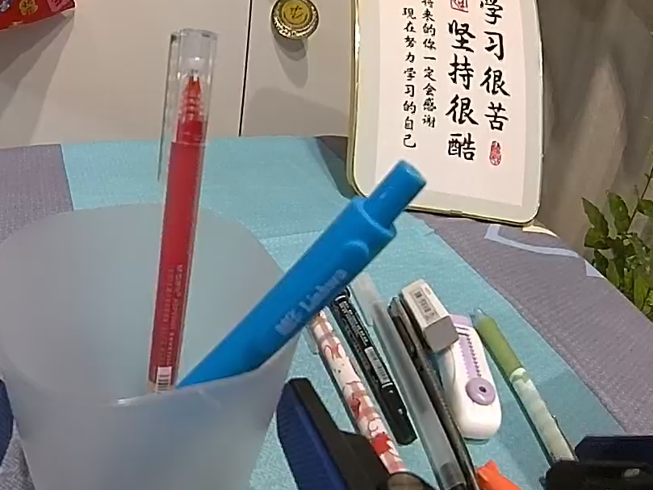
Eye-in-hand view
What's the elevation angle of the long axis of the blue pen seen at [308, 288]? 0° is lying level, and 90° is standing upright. 64°
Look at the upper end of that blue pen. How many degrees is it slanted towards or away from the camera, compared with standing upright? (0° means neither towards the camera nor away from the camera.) 3° away
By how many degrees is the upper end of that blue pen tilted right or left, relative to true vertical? 26° right
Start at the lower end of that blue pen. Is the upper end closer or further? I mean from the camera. closer
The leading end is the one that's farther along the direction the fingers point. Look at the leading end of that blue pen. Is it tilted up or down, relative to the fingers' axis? down
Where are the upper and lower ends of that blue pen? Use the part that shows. [416, 169] and [191, 400]
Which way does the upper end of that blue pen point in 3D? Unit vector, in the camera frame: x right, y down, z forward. (0.63, -0.67, -0.38)
